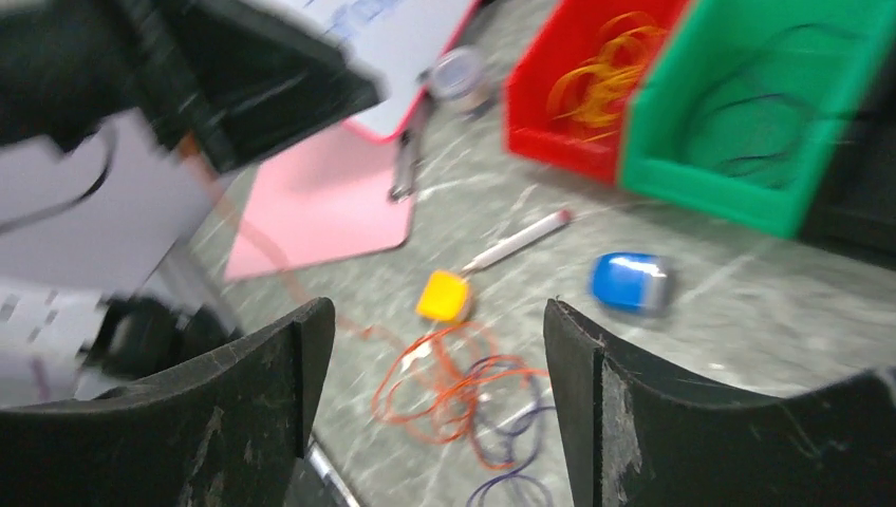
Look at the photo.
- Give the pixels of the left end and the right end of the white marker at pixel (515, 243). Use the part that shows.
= (462, 272) and (570, 212)
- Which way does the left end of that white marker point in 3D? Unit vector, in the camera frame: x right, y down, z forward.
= (-0.83, 0.47, 0.31)
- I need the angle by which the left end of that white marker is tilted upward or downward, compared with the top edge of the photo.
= 29 degrees downward.
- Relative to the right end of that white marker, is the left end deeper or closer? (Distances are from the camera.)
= Deeper.
